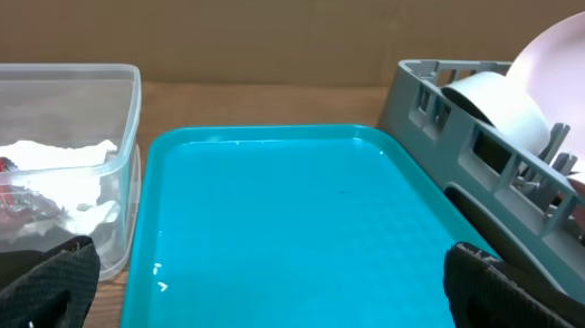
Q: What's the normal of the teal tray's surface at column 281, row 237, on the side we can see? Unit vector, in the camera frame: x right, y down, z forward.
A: (0.13, -0.81, -0.57)
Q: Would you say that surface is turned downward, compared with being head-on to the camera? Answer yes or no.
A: No
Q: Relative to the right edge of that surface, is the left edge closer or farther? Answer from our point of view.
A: Closer
